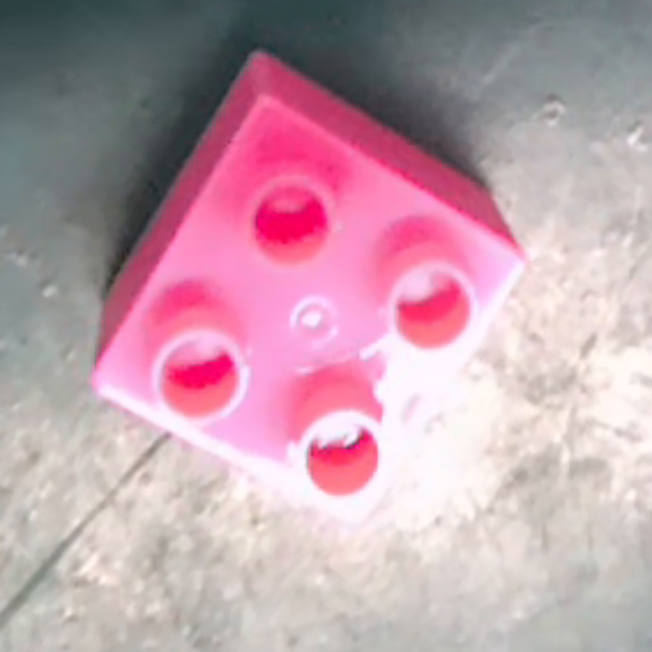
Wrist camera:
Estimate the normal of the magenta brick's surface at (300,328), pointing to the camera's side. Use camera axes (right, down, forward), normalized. x=0.02, y=0.29, z=-0.96
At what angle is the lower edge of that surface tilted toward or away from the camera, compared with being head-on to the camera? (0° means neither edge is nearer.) 17° away
